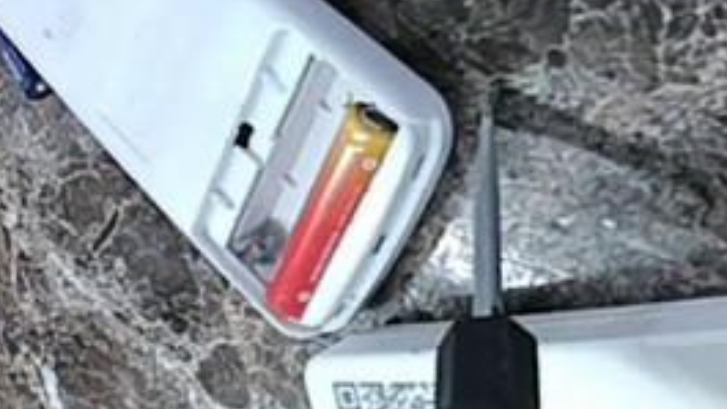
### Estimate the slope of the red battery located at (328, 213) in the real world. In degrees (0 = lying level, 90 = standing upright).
1 degree

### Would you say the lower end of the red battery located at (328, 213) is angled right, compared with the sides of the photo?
No

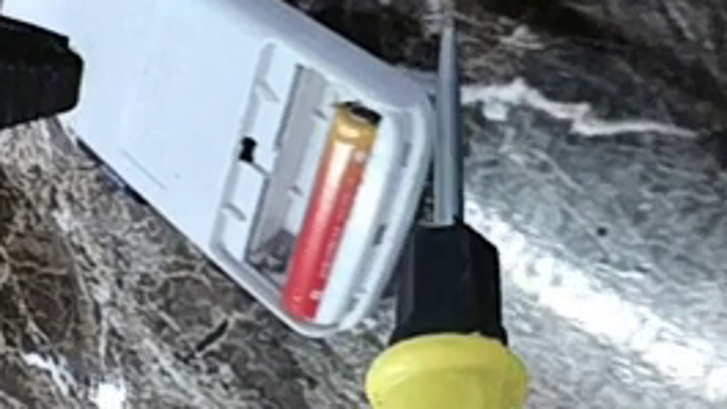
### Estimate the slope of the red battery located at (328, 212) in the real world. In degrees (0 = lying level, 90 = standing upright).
1 degree

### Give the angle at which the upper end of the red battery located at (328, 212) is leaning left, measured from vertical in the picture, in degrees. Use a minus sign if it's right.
-17

